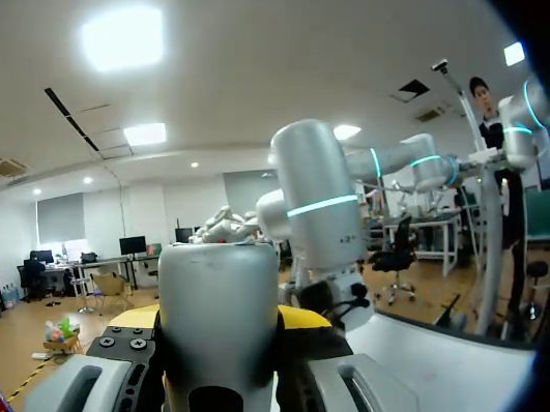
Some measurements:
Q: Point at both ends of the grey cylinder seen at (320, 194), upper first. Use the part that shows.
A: (298, 121) and (335, 269)
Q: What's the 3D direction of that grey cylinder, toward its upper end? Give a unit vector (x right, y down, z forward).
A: [-0.23, -0.97, 0.09]
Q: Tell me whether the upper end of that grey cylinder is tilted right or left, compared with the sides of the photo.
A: left
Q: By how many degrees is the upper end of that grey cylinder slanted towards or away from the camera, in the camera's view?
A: 6° away from the camera
